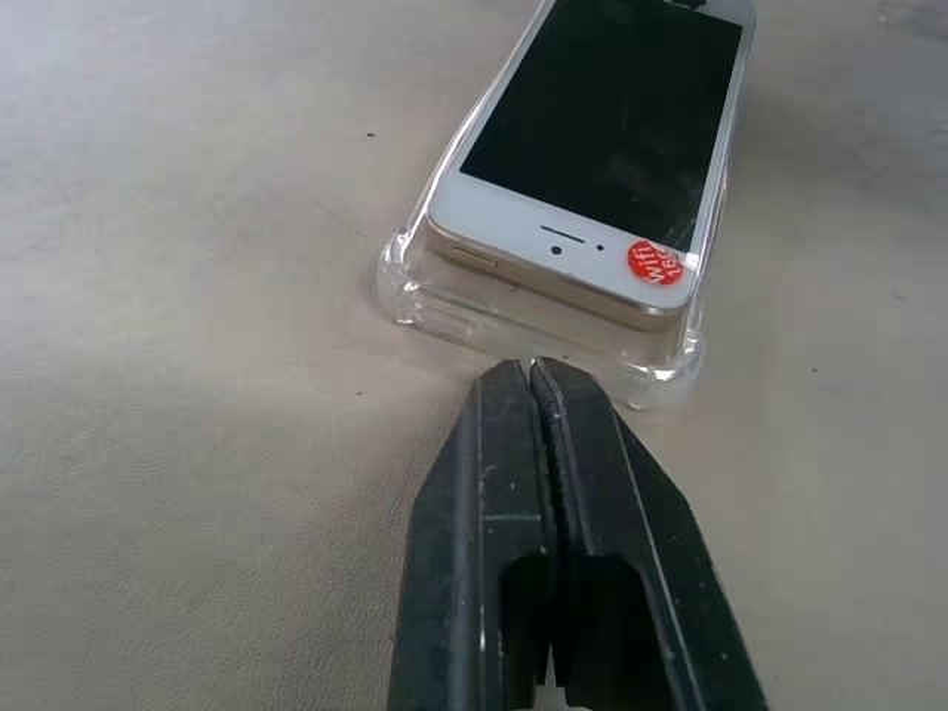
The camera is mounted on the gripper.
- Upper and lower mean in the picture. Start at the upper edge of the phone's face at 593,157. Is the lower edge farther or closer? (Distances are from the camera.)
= closer
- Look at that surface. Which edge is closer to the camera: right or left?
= the left edge
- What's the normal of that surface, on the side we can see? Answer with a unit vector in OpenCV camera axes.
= x=0.11, y=-0.48, z=-0.87
